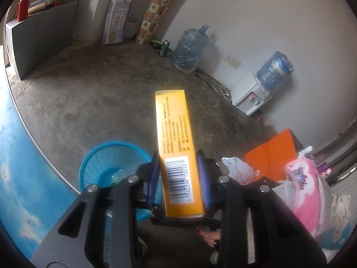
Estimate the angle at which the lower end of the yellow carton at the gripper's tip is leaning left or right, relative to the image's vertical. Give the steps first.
Ends: lower <186, 219>; upper <170, 89>
Result: Right by 7 degrees
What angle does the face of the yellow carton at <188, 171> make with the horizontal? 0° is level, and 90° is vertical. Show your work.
Normal (right, down, forward): (-0.14, -0.34, -0.93)
Up: (0.46, -0.46, -0.76)
Result: 37 degrees
